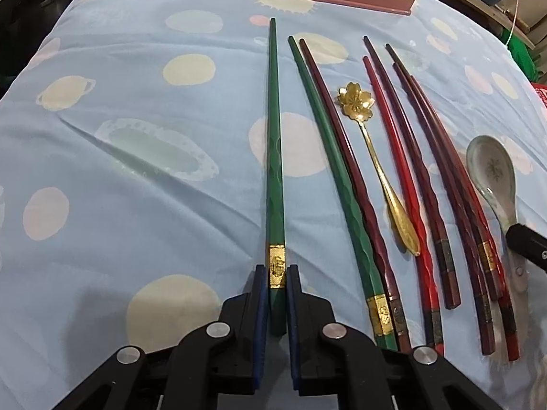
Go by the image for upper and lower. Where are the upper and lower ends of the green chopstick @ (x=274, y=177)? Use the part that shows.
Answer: (x=272, y=18) and (x=277, y=336)
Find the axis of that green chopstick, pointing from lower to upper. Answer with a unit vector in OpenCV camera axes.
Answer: x=-0.01, y=-0.90, z=0.45
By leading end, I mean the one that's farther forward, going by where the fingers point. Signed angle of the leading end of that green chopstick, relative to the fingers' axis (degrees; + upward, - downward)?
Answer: 47
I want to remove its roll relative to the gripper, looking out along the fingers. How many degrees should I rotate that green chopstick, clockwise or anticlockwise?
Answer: turn it 1° clockwise
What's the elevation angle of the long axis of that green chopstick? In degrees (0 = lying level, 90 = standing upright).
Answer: 1°
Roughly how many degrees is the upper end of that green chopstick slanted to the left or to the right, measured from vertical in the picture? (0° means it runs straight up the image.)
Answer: 1° to the left
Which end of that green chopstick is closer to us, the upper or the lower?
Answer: the lower end
